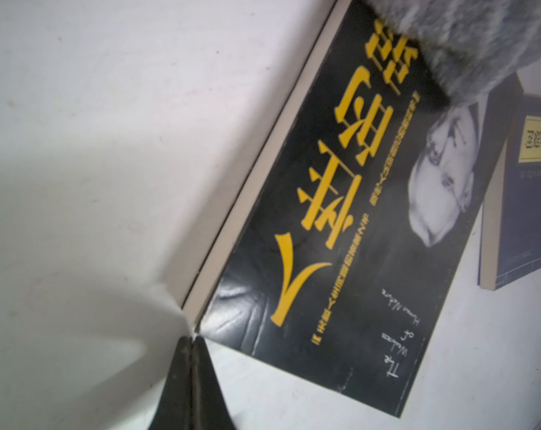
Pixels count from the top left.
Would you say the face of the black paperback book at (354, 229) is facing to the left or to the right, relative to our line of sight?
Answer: to the right
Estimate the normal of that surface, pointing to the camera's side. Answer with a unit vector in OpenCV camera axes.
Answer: (0.64, 0.07, -0.77)
